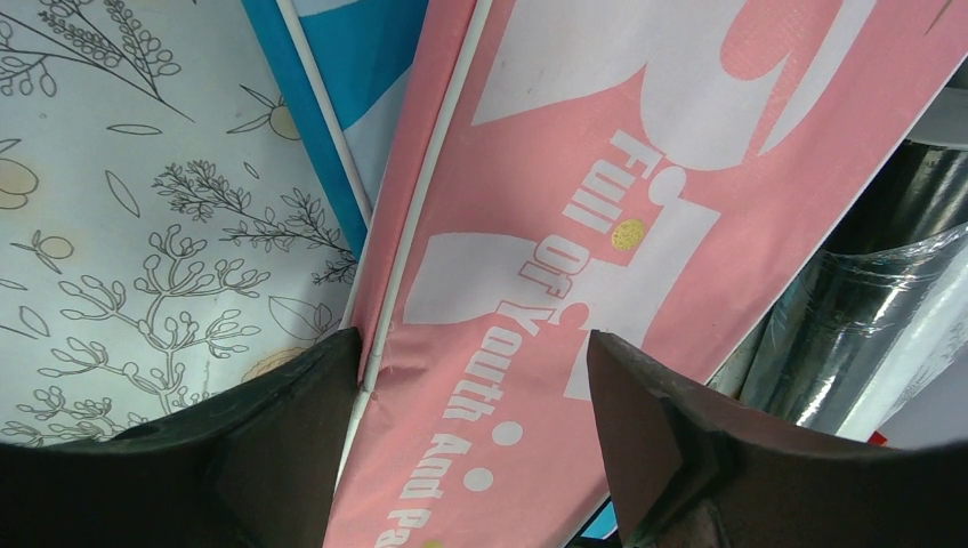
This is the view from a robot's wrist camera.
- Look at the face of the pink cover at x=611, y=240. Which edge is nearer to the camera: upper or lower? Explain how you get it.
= Normal (right, down, forward): [0.31, 0.49, -0.81]
Result: Upper.
